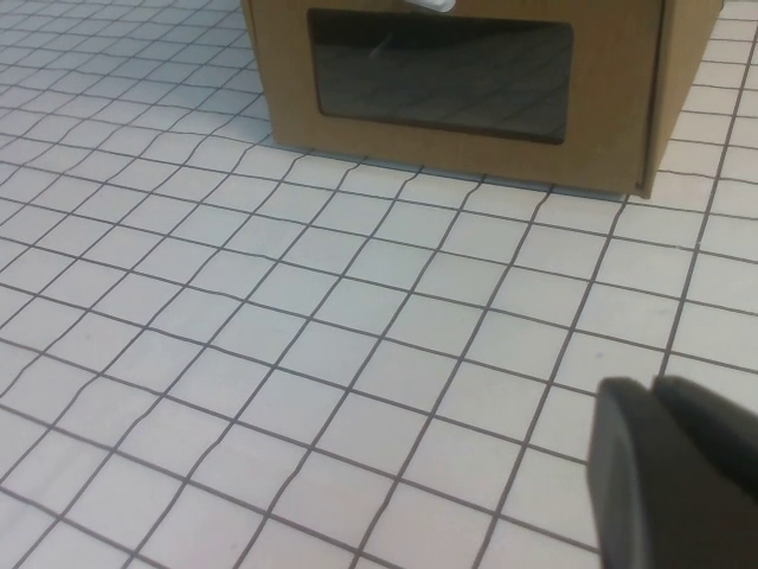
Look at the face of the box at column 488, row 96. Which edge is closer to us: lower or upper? the upper edge
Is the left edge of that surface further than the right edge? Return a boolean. true
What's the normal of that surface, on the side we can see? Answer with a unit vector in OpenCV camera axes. (-0.45, 0.62, -0.64)
